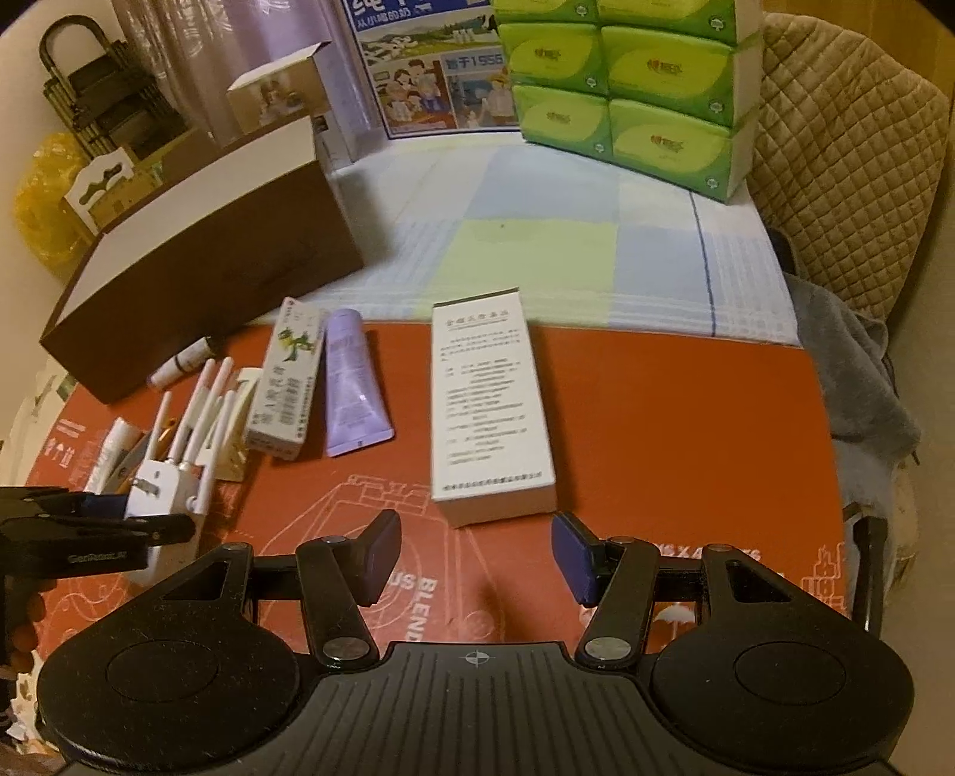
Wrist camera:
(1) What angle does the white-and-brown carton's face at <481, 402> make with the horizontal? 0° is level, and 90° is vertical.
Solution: 2 degrees
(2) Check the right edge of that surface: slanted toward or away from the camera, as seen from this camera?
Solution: toward the camera
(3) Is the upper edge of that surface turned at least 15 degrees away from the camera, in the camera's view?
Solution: yes
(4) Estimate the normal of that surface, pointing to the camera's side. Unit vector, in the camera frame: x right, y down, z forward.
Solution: (-0.20, -0.61, -0.77)
